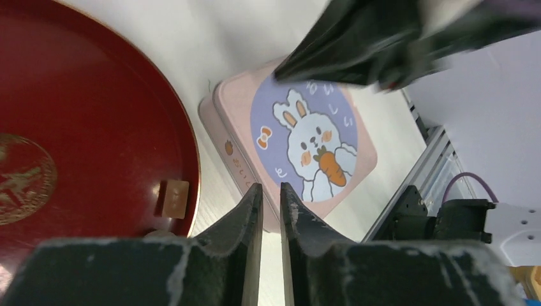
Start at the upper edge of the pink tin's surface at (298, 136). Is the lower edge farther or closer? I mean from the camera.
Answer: Closer
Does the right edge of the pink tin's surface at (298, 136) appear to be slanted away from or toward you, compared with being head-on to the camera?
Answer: Away from me
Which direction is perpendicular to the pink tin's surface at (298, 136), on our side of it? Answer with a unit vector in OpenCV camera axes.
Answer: (0.52, -0.14, -0.84)
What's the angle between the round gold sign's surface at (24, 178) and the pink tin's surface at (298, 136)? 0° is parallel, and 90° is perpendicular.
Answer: 2 degrees
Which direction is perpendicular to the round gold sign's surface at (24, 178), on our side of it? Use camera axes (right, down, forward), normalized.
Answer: (0.54, -0.16, -0.82)
